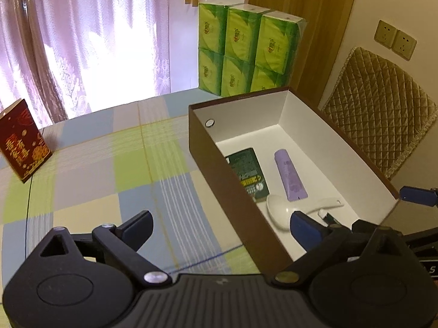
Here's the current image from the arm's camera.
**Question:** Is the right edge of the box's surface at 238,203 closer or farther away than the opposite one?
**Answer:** closer

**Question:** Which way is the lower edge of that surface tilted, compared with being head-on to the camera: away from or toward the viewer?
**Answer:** away

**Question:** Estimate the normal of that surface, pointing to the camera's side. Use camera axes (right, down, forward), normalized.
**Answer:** [-0.89, 0.31, -0.34]

